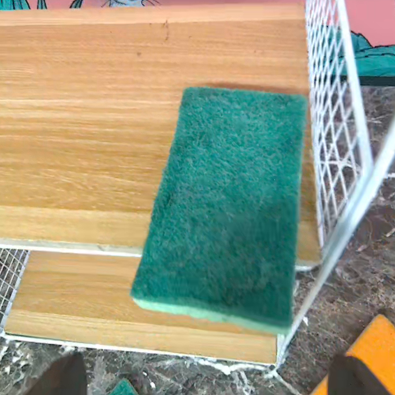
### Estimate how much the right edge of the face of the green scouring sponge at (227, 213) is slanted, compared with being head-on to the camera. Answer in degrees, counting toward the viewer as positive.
4

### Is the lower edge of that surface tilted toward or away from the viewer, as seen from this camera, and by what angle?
26 degrees toward the viewer

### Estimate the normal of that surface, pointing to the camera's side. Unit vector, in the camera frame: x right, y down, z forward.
x=-0.12, y=-0.47, z=-0.88

